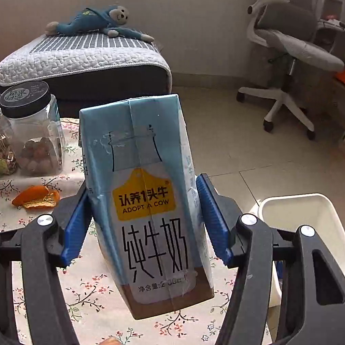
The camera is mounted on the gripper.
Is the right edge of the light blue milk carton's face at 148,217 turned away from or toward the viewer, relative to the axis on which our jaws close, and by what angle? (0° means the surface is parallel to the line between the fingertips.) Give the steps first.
Normal (right, down, forward): [0.20, -0.01, -0.98]
Line between the fingertips: [0.99, -0.01, 0.13]
Result: away by 4°
